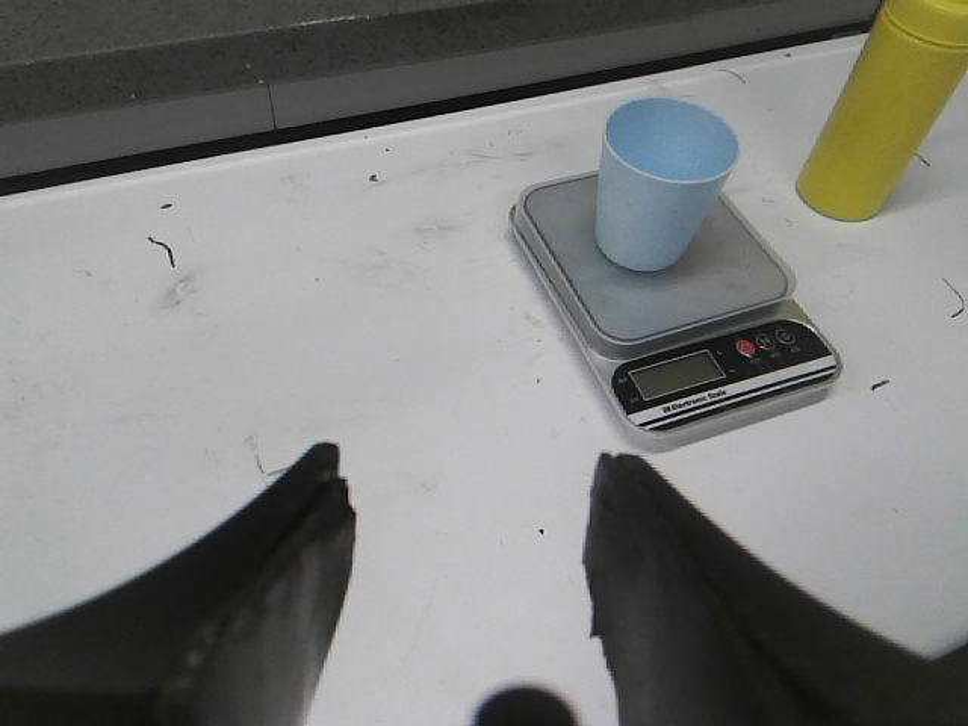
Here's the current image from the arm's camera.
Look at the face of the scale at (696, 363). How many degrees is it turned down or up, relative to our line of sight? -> 32 deg up
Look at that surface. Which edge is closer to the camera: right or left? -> the left edge
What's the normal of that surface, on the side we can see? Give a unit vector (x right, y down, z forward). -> x=0.10, y=-0.49, z=-0.86
